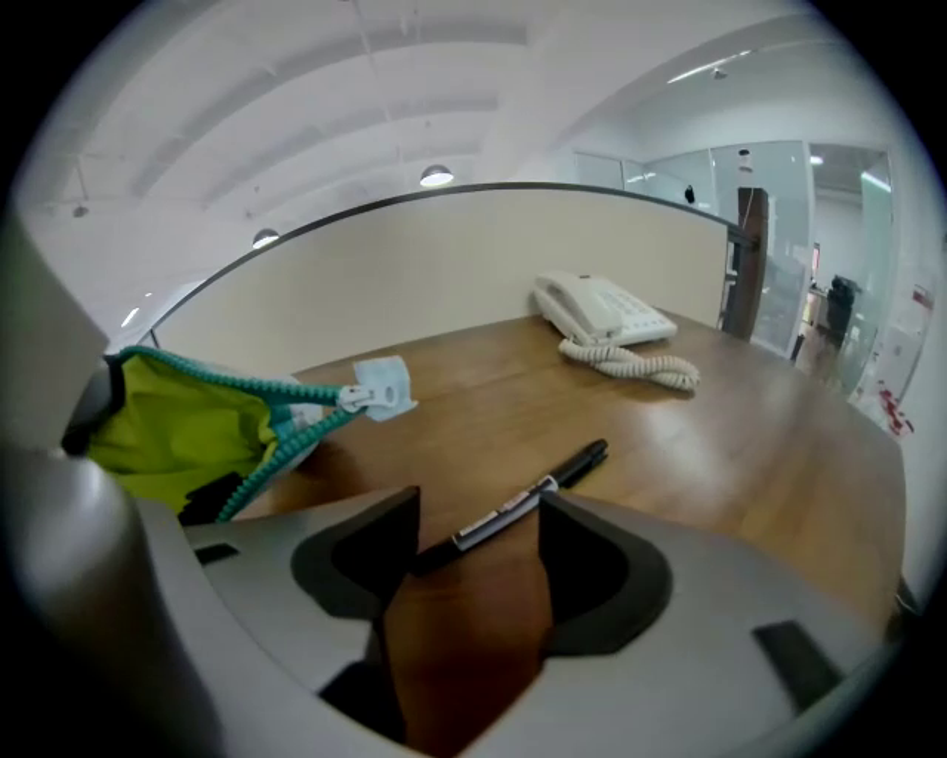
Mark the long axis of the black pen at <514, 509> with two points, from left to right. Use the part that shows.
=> <410, 567> and <605, 441>
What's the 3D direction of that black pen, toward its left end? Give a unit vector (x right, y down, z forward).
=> x=-0.87, y=0.37, z=-0.32
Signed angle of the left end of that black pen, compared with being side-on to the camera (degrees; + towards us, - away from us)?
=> 15
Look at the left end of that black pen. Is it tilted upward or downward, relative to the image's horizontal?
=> Downward
